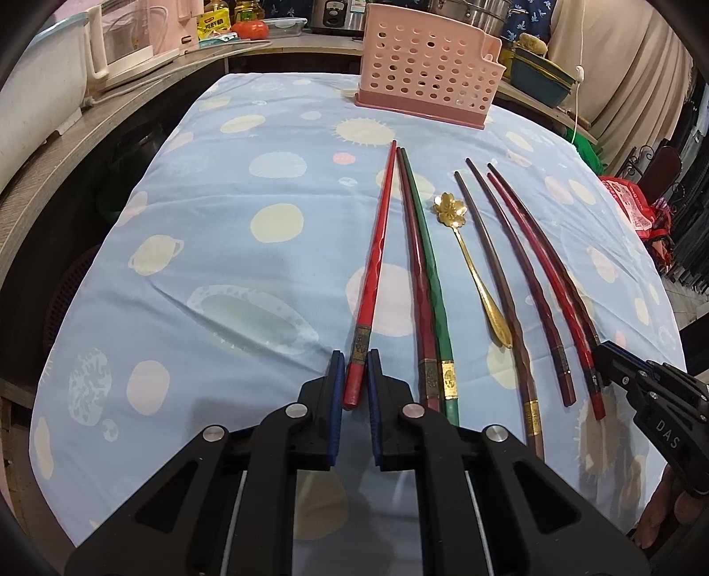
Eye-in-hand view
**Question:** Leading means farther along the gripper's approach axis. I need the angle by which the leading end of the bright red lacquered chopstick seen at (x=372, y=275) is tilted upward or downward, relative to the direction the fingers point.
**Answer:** 41° up

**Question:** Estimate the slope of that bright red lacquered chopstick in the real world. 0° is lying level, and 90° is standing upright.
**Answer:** 1°

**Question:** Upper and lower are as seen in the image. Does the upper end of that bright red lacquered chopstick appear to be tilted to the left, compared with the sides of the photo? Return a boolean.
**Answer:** False

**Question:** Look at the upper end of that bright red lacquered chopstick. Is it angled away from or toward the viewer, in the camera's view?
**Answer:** Away

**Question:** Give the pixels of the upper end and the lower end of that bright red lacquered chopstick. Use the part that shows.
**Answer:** (x=394, y=140) and (x=348, y=409)

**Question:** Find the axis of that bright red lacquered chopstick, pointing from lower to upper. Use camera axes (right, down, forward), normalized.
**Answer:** [0.17, -0.82, 0.55]

